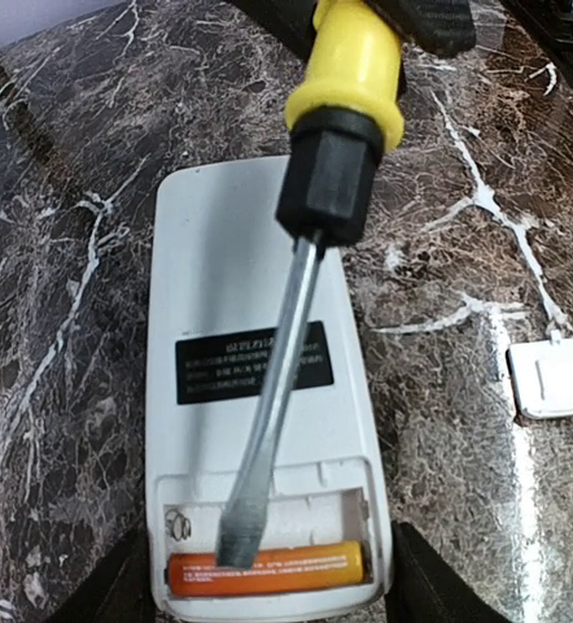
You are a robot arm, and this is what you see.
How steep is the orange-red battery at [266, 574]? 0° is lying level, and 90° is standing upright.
6°
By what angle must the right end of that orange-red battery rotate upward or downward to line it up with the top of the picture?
Turn it 7° down
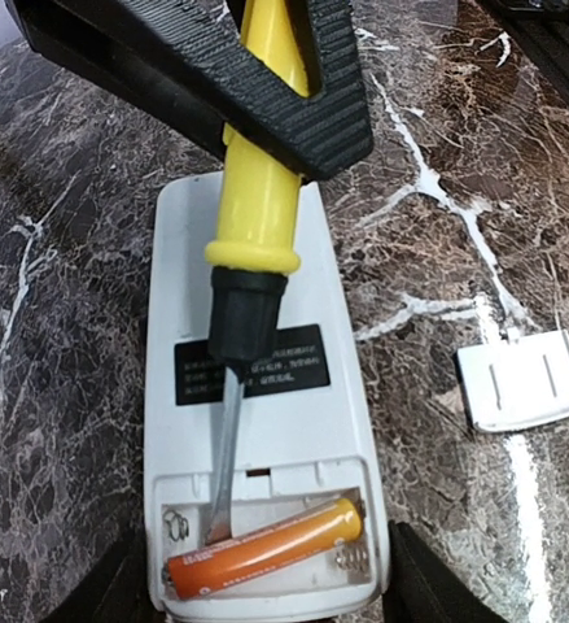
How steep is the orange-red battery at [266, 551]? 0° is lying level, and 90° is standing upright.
11°
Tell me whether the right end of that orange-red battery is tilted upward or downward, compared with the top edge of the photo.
Up
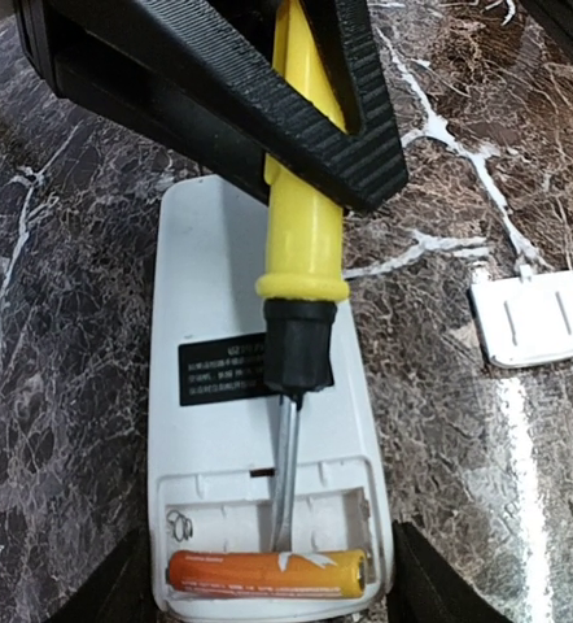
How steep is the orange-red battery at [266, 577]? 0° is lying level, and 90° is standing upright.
1°
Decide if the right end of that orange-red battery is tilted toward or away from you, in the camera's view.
Toward
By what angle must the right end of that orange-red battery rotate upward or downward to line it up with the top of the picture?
Turn it 1° up
